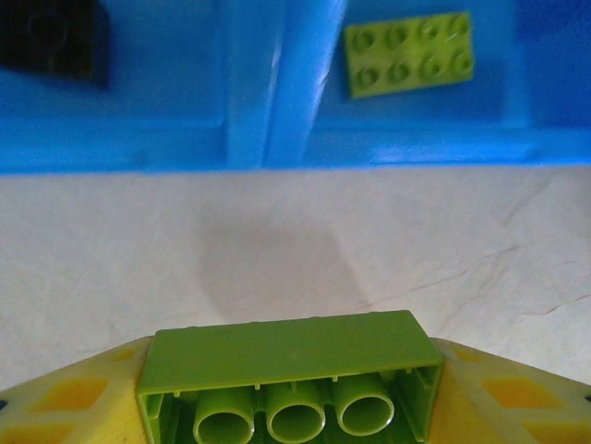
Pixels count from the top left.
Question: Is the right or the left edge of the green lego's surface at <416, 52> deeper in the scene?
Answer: Right.

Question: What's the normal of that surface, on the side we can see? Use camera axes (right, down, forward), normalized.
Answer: x=0.15, y=0.18, z=-0.97

